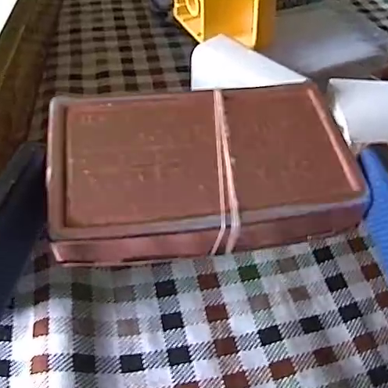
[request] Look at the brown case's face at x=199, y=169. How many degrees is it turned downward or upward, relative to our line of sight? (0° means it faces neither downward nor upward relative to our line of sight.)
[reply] upward by 37°
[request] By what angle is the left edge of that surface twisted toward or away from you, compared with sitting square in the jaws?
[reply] toward me by 4°
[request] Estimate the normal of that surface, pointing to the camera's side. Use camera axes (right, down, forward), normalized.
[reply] x=0.07, y=-0.56, z=-0.83
